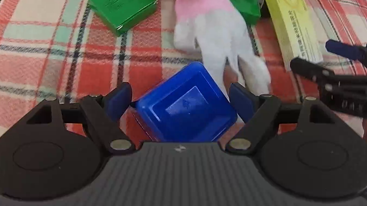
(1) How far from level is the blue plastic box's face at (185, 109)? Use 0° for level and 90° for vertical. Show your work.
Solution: Normal (right, down, forward): [0.23, -0.19, -0.95]
Up: [0.18, -0.28, -0.94]
Result: 6°
